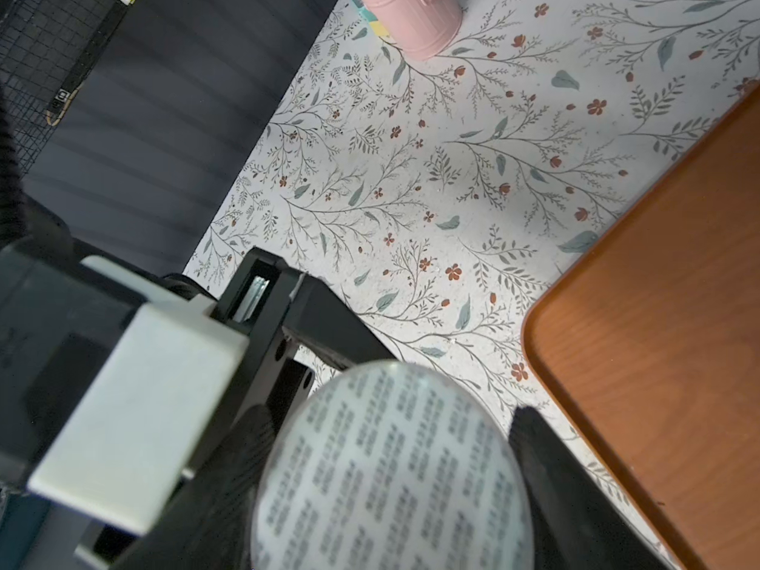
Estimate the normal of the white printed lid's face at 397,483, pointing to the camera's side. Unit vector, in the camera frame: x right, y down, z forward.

[0.01, -0.41, -0.91]

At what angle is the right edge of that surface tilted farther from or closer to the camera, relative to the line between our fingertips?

3 degrees farther from the camera

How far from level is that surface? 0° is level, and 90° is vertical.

38 degrees

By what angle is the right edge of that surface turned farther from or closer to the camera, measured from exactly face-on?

3 degrees farther from the camera

